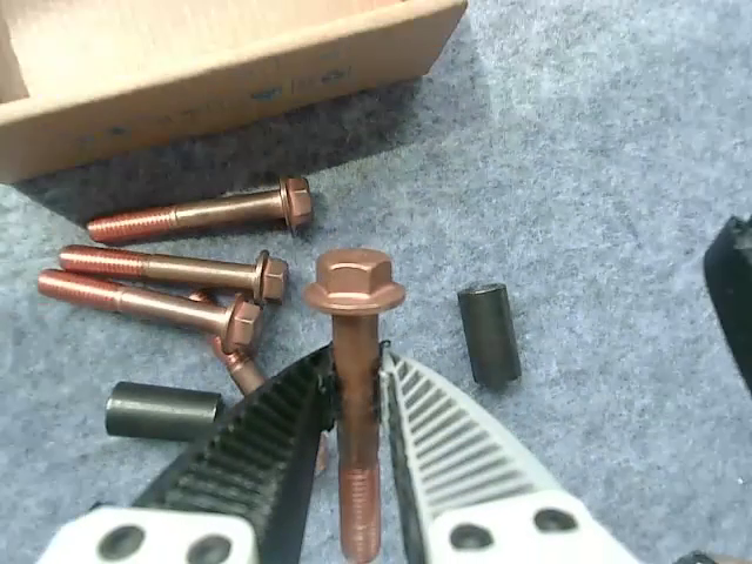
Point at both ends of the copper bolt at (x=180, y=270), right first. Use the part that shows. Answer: (x=286, y=282) and (x=59, y=255)
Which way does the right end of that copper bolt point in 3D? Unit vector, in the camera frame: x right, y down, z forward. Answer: (0.99, 0.12, -0.04)
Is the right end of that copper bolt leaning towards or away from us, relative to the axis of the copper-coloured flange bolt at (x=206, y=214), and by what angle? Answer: 2° towards us
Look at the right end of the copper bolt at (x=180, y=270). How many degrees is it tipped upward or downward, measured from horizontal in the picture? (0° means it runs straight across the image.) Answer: 7° downward
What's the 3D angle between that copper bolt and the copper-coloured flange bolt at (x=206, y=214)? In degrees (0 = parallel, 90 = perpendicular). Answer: 15°
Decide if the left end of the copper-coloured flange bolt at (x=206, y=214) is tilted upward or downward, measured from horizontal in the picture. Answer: Downward
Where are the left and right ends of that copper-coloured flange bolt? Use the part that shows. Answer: (x=88, y=231) and (x=311, y=198)
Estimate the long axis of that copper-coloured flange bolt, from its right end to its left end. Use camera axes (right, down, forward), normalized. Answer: (-0.99, 0.15, 0.01)
